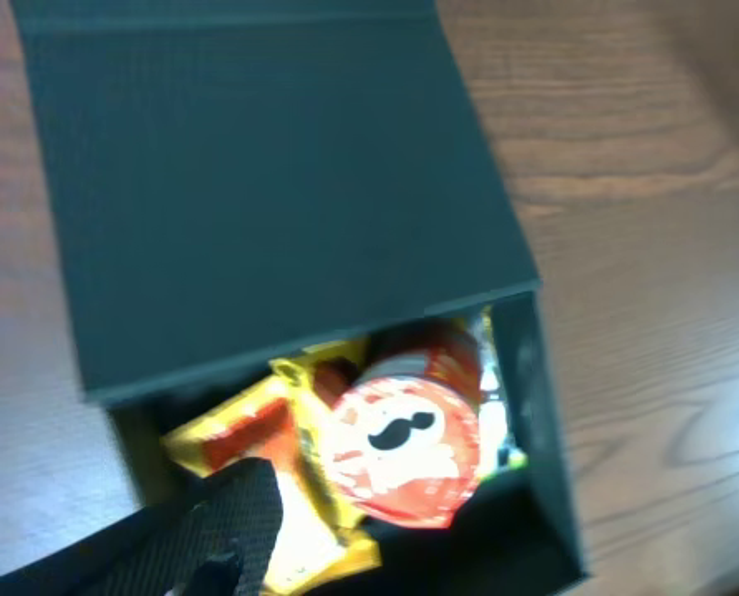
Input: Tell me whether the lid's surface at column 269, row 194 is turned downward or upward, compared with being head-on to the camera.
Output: up
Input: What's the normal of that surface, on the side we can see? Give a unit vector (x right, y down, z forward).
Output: (0.04, -0.34, -0.94)
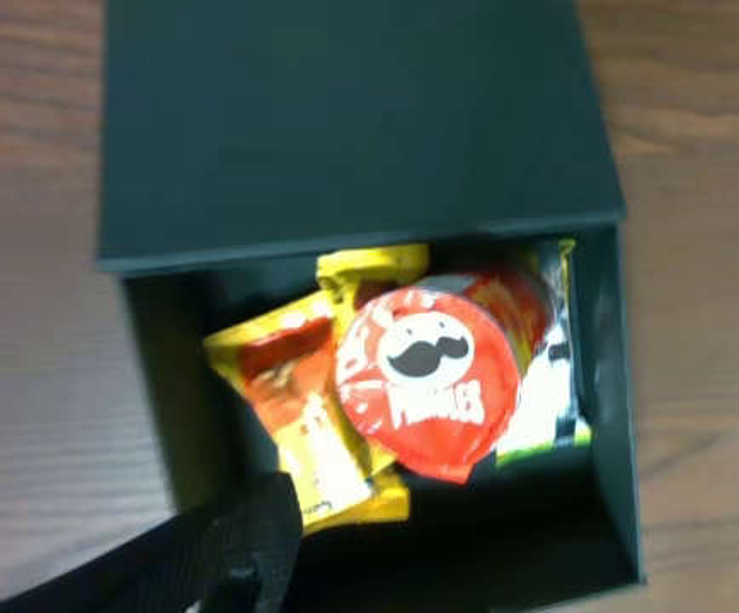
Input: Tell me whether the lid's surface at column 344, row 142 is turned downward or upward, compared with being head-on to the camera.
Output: up
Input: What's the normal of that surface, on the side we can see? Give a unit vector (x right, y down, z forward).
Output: (-0.13, -0.29, -0.95)
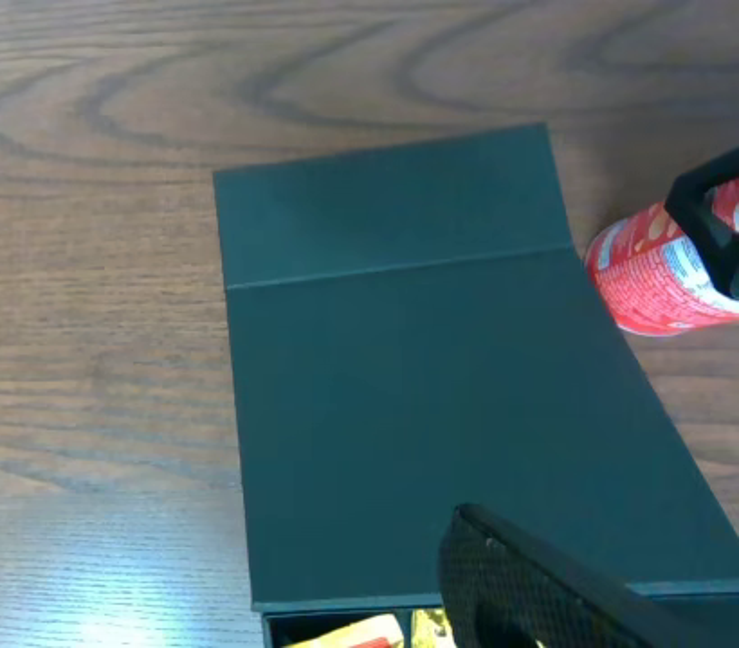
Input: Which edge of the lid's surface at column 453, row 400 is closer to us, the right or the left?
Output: left
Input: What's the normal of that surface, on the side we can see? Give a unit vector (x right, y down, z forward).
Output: (0.09, -0.56, -0.82)
